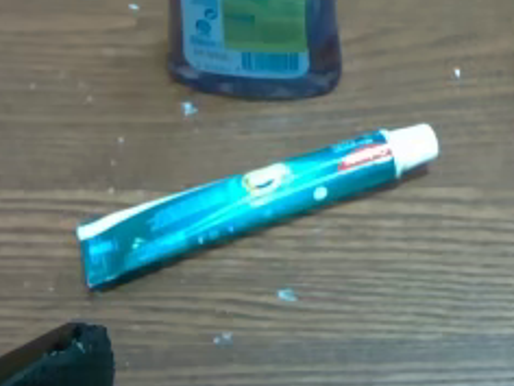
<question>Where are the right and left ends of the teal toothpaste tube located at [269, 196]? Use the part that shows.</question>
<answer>[436, 139] and [80, 261]</answer>
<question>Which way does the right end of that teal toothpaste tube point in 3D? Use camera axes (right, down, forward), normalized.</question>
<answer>(0.94, -0.32, 0.11)</answer>
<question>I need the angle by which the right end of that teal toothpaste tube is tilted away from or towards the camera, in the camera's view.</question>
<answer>Away from the camera by 7°</answer>
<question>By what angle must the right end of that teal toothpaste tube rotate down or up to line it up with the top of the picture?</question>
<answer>Turn it down by 19°</answer>
